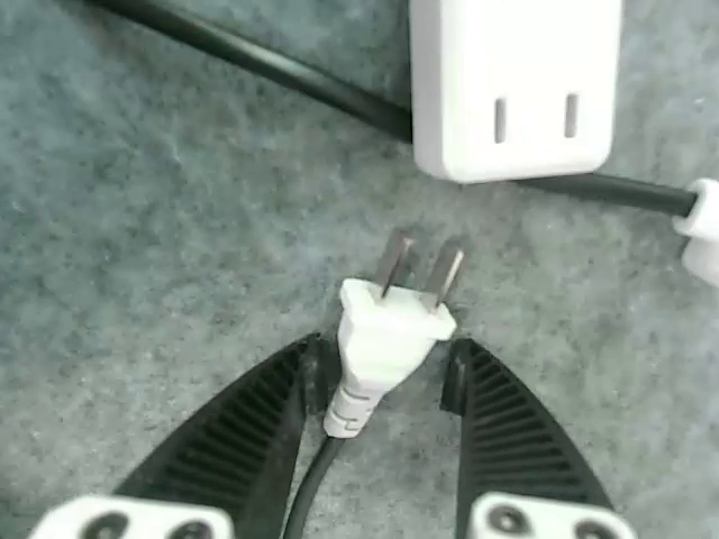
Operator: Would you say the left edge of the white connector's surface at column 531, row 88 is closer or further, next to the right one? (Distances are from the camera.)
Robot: closer
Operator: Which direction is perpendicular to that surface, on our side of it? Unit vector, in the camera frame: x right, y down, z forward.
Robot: [0.11, 0.25, -0.96]
